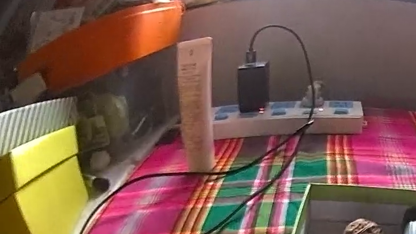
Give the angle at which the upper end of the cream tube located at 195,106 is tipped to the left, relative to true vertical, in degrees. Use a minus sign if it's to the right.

-1

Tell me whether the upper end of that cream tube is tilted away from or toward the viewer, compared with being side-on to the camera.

Toward the viewer

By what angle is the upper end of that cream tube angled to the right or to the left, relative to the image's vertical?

4 degrees to the left

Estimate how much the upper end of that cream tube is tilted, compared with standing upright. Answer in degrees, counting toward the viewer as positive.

-6

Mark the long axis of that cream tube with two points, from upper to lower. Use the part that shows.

193,39 and 203,173

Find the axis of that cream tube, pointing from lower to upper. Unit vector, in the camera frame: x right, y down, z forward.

(-0.15, -0.97, -0.19)

